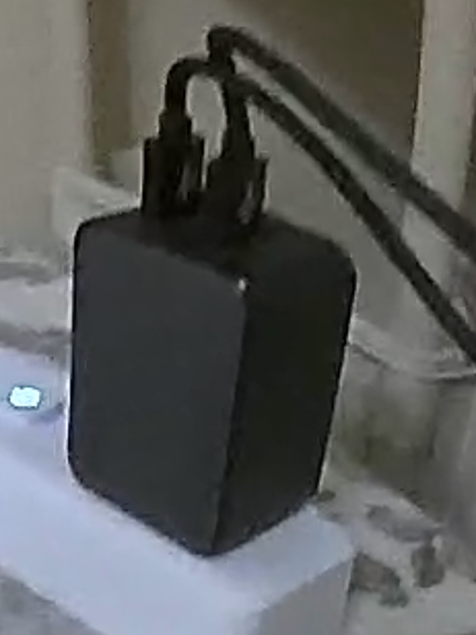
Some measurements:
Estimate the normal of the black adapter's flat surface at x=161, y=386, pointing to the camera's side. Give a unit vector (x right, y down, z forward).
(-0.56, 0.27, -0.78)
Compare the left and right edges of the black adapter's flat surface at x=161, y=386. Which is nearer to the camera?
The right edge
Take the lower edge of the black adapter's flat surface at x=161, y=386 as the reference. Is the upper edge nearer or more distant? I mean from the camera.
Nearer
